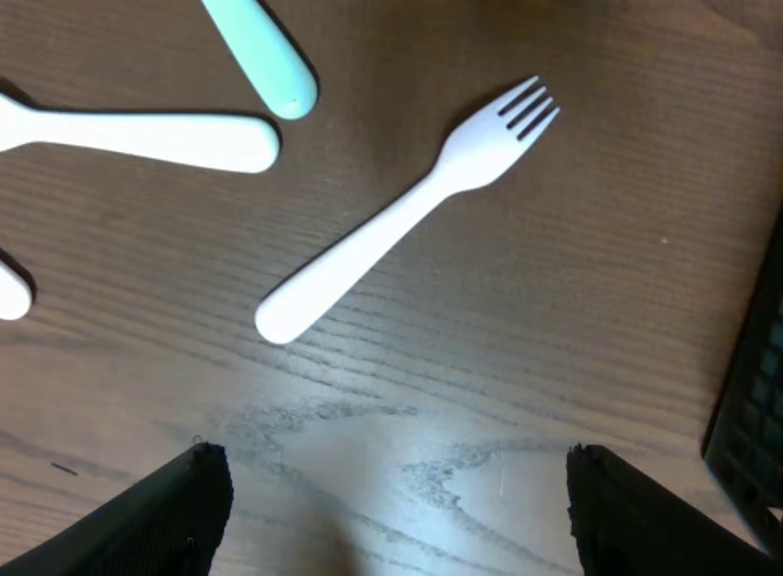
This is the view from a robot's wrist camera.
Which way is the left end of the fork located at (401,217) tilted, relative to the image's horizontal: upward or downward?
Down
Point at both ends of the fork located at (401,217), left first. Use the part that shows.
(260,333) and (550,94)
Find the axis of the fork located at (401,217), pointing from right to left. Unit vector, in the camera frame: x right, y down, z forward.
[-0.76, 0.61, 0.22]
